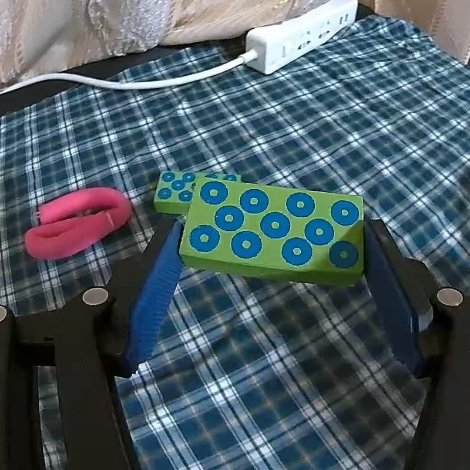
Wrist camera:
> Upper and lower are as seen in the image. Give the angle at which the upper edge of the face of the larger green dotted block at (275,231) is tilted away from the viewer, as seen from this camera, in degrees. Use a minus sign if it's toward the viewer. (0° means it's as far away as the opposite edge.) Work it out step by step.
Normal (right, down, forward): [-0.05, -0.37, -0.93]
Result: 22
